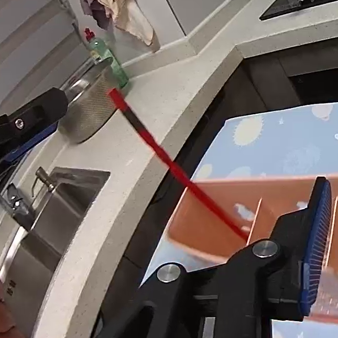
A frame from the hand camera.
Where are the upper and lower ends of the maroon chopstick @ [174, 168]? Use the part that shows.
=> [110, 89] and [247, 238]
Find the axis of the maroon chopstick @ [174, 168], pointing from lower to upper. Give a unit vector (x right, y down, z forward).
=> [-0.69, -0.70, -0.18]
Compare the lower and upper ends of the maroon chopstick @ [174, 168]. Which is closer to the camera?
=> The upper end
